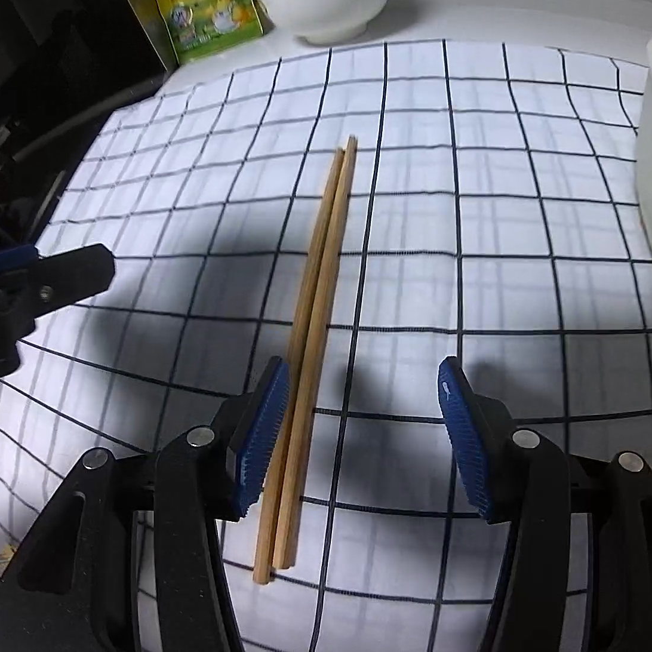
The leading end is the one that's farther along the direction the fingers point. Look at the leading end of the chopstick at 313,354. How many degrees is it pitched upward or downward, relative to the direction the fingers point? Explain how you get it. Ends: upper 355,137; lower 282,569
Axis, lower to upper (right, down, forward): x=0.16, y=-0.93, z=0.34
Fingers: x=0.09, y=-0.37, z=0.93
Result: up by 47°
